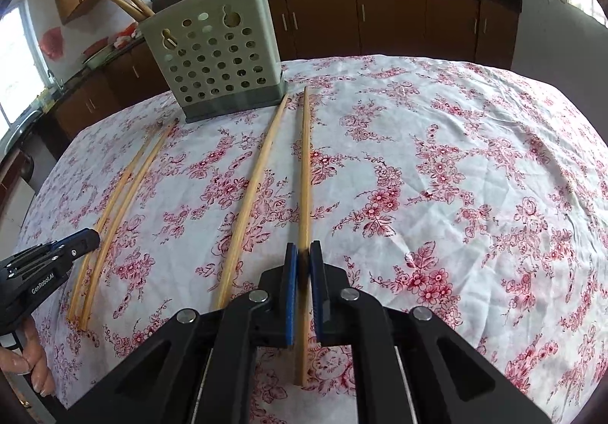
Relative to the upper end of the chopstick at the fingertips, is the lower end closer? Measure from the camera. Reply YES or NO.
YES

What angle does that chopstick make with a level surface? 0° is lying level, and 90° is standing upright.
0 degrees

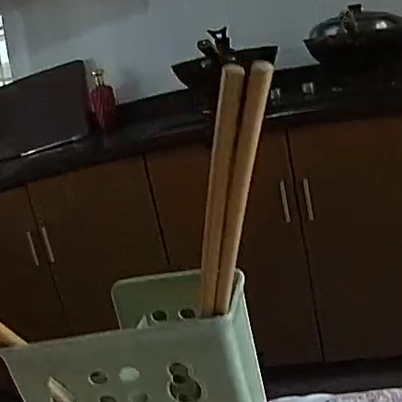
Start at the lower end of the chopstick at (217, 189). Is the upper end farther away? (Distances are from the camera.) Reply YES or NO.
NO

